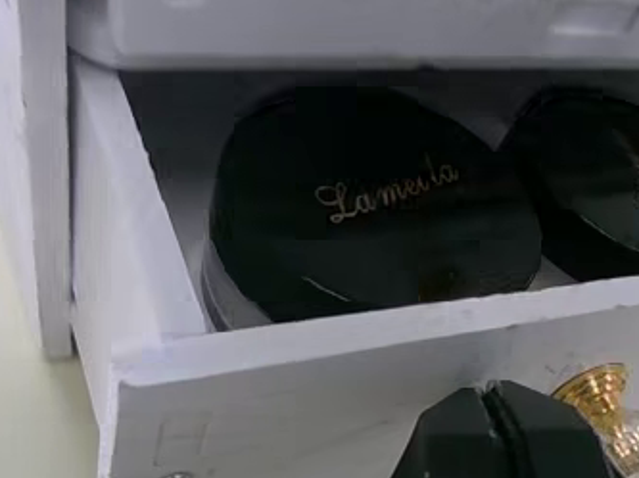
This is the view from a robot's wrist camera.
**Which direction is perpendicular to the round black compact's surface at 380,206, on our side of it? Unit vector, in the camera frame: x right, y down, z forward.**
(0.19, -0.59, -0.78)

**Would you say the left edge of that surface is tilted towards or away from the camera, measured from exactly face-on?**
towards

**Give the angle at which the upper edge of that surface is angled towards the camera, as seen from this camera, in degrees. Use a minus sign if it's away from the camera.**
-40

